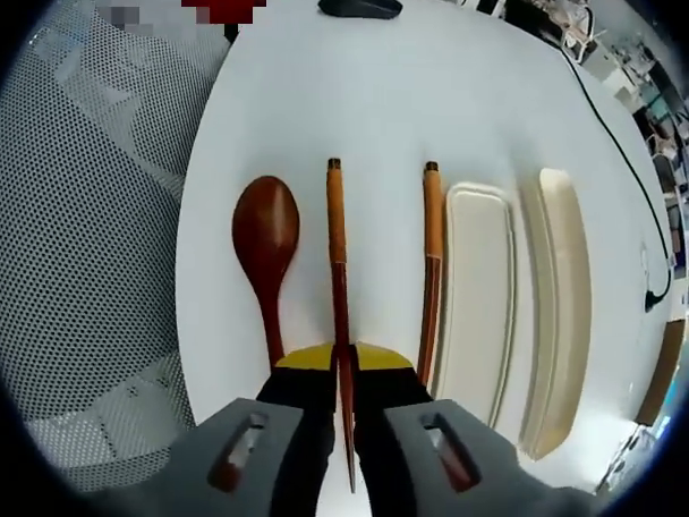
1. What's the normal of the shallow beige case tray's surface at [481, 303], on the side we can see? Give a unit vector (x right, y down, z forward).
x=0.01, y=-0.13, z=-0.99
